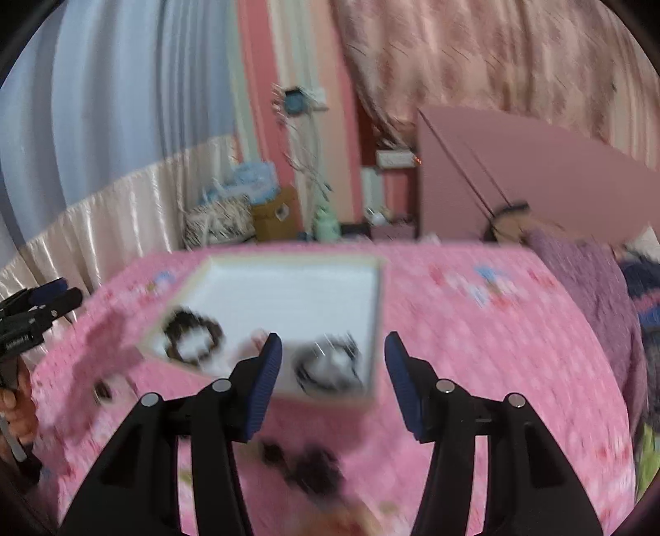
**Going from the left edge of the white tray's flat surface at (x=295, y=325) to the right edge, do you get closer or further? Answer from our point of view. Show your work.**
Normal (right, down, forward): [-0.11, -0.81, -0.57]
Result: closer

